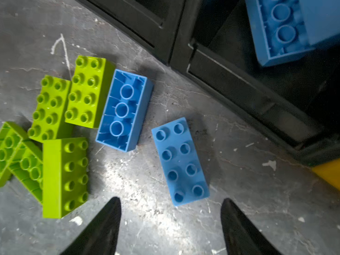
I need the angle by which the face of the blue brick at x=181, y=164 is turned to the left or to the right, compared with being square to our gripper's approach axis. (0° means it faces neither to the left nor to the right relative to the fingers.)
To the left by 9°.
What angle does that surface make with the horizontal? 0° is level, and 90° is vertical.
5°.
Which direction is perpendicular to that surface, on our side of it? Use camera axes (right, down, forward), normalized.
x=-0.13, y=-0.05, z=-0.99
